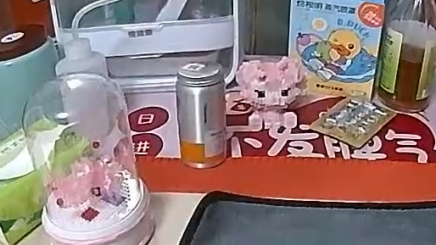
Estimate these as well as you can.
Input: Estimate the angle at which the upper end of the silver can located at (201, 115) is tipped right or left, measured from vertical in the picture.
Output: Left by 3°
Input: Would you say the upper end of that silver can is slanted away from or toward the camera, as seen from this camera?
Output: Toward the camera
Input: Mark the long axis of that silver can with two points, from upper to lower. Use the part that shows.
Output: (198, 62) and (203, 168)
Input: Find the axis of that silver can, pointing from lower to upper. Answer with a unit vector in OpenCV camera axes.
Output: x=-0.03, y=-0.90, z=-0.43
